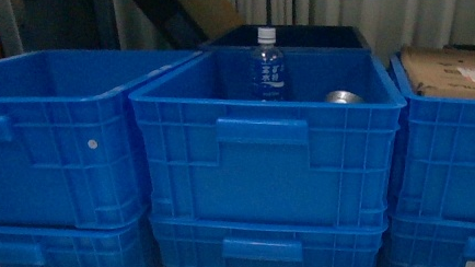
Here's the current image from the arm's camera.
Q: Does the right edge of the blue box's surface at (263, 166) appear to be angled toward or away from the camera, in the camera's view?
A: toward the camera
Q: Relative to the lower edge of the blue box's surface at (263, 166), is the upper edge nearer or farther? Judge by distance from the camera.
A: nearer
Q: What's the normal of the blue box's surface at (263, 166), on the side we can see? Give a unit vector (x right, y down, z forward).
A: (-0.19, 0.34, -0.92)
